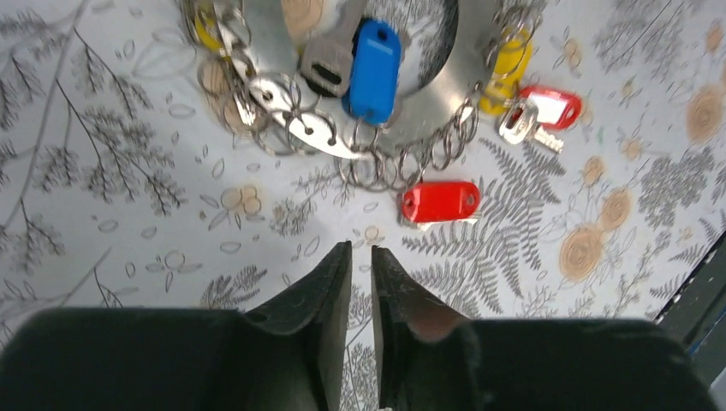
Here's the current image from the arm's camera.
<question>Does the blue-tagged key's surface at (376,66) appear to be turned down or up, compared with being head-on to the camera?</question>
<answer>up</answer>
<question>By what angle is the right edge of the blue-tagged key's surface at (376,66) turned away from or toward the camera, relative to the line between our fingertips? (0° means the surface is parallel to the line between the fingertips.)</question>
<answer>23° away</answer>
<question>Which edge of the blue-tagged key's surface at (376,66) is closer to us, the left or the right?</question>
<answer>left</answer>
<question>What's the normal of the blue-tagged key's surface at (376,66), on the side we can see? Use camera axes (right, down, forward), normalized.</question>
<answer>[0.39, -0.09, -0.92]</answer>
